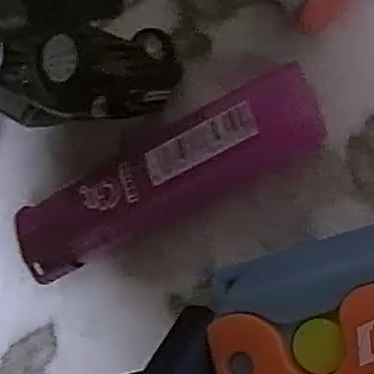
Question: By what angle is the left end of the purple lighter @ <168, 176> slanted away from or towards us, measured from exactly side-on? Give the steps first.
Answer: Ends: left <22, 256>; right <317, 99>
Axis, right to left (right, down, forward): [-0.84, 0.43, 0.32]
Result: 22 degrees away.

